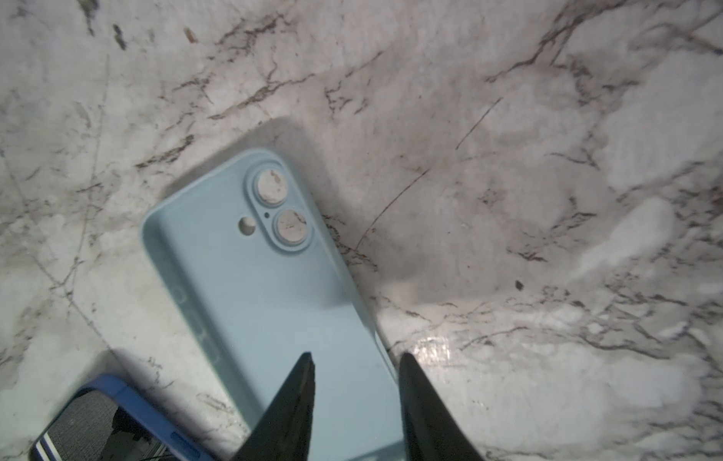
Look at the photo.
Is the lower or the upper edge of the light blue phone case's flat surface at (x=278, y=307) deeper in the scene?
the lower edge
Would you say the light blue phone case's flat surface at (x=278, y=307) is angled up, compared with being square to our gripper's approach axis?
yes
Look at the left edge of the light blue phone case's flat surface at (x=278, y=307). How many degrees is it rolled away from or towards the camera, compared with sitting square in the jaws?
away from the camera by 5 degrees
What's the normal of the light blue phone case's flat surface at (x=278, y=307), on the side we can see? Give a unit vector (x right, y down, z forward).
[-0.06, 0.20, -0.98]
